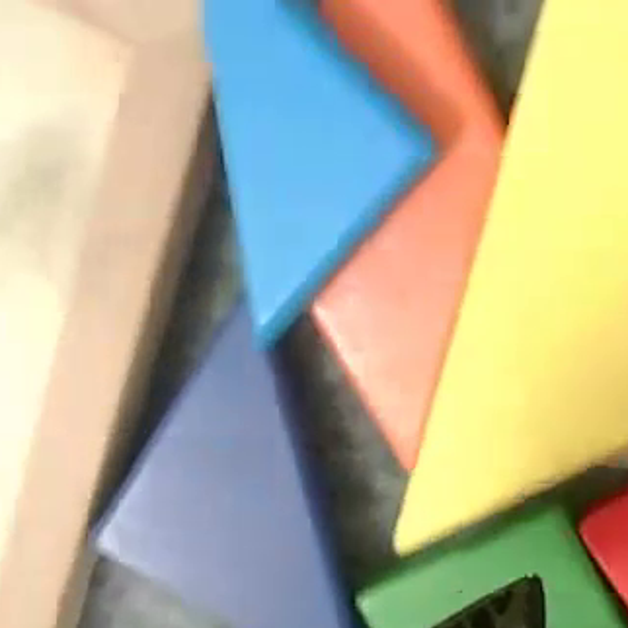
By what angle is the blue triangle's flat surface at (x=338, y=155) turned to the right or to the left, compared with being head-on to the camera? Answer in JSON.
{"direction": "left", "degrees": 19}
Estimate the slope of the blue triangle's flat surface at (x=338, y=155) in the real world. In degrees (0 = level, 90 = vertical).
7 degrees.
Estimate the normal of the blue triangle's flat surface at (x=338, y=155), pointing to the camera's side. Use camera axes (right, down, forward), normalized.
[-0.35, 0.21, -0.91]
